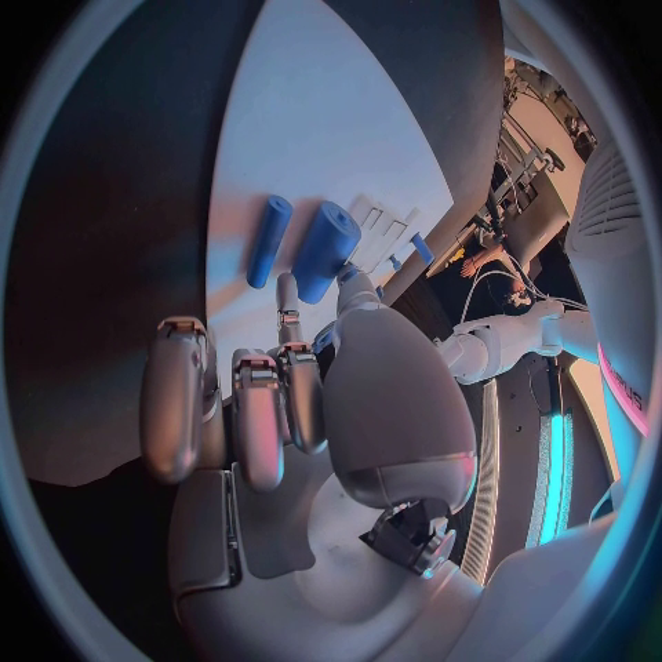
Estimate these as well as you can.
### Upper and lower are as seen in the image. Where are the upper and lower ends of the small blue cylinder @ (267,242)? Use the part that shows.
(283,198) and (253,287)

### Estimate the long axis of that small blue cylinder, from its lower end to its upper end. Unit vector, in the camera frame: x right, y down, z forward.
x=0.53, y=-0.53, z=-0.67

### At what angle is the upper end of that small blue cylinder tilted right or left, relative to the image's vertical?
18 deg right

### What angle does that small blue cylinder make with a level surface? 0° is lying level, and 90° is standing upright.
1 deg

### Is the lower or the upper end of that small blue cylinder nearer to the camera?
upper

